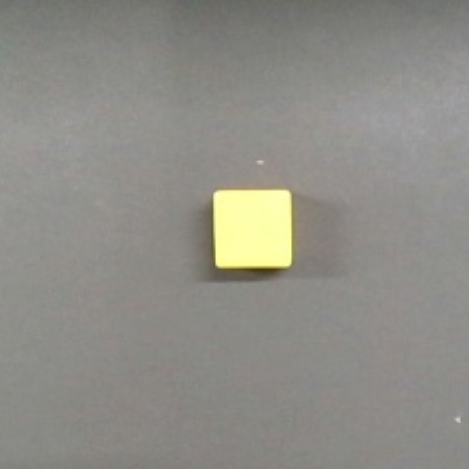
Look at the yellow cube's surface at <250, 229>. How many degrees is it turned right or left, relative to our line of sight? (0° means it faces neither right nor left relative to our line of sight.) Left by 1 degree
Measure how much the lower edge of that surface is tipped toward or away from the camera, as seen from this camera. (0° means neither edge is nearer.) Toward the camera by 3 degrees
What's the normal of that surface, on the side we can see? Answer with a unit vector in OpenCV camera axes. (-0.04, -0.04, -1.00)
